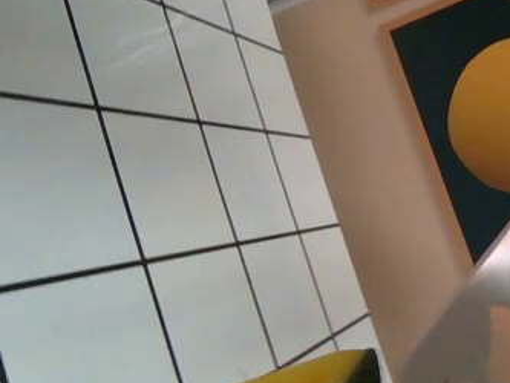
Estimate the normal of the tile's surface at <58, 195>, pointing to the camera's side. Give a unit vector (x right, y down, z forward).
(0.81, -0.33, -0.48)
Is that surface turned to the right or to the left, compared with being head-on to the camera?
right
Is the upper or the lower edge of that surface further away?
upper
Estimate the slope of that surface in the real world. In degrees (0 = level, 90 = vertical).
0 degrees
